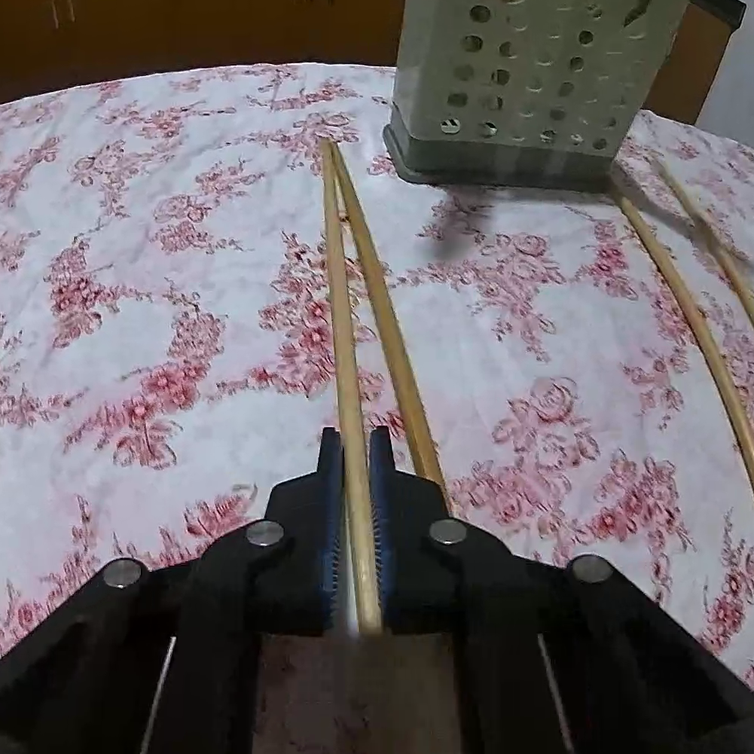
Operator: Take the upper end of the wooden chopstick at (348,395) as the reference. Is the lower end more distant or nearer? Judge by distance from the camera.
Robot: nearer
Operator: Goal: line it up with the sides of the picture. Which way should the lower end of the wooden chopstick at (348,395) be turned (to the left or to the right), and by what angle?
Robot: turn it left by 5 deg
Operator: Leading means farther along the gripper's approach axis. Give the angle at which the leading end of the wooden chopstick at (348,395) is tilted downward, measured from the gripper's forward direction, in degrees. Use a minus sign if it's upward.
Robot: -35
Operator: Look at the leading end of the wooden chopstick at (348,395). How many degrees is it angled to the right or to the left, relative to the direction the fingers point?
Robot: left by 6 deg
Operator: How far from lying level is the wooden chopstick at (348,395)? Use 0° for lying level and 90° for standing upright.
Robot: 2 deg
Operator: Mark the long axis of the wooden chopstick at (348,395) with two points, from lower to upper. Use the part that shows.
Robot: (371,635) and (327,153)
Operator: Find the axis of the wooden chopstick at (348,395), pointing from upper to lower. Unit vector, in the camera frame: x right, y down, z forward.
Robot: [0.11, 0.83, -0.55]
